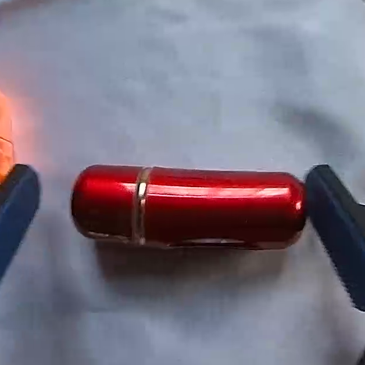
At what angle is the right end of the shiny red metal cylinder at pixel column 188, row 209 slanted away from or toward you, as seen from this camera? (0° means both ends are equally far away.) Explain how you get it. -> Ends: right column 305, row 208; left column 71, row 199
Axis, left to right (right, down, forward): [1.00, 0.04, -0.06]
Result: Toward by 3 degrees.
